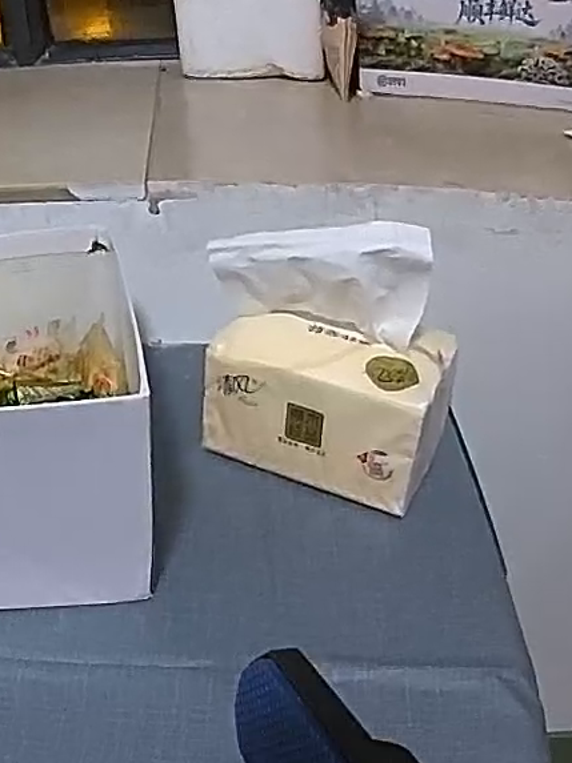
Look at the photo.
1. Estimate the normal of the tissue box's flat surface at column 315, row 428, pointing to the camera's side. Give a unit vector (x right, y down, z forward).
(-0.38, 0.45, -0.81)
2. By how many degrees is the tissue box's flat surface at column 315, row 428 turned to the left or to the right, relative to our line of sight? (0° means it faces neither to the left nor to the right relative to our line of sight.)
24° to the left.
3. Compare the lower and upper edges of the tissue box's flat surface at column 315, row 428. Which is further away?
The lower edge.
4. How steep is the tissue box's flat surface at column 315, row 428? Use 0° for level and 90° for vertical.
89°.
